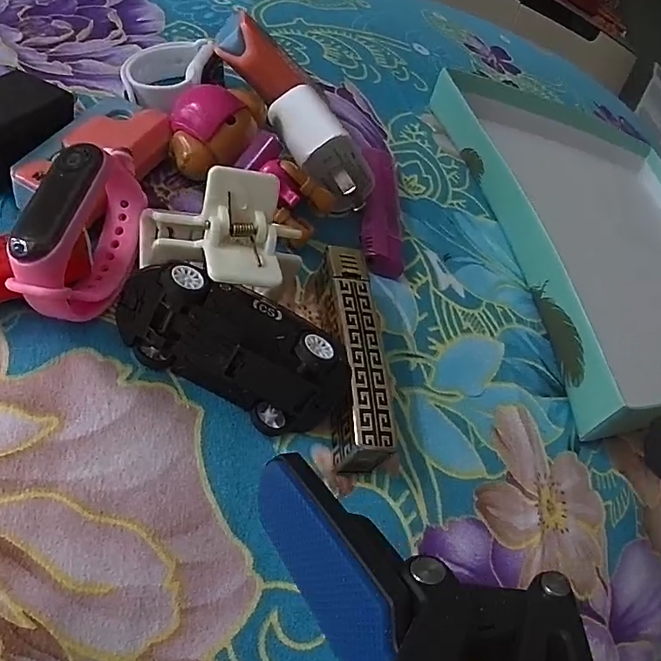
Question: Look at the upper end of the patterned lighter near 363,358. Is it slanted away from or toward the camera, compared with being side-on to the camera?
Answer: Away.

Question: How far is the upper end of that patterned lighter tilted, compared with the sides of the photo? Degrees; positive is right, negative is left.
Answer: -7

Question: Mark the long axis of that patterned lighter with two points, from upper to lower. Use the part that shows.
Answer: 344,245 and 372,472

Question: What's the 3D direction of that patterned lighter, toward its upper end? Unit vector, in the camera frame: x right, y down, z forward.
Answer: [-0.11, -0.83, 0.55]

